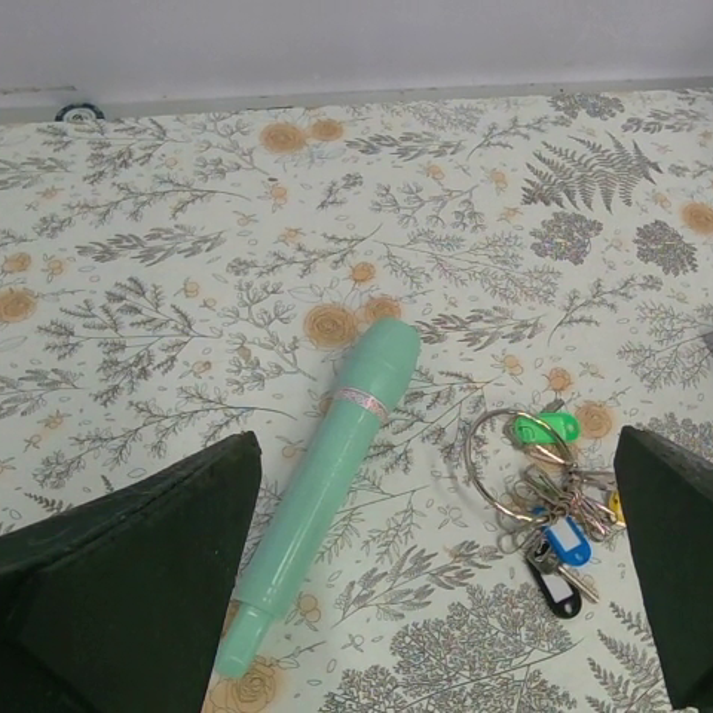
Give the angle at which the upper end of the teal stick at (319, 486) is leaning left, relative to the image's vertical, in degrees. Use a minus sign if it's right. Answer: -26
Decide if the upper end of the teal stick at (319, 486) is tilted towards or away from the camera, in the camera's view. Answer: away from the camera
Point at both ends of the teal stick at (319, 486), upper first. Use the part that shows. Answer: (400, 321) and (225, 675)
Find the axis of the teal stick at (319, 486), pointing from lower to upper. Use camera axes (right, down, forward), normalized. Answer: x=0.42, y=-0.82, z=0.39
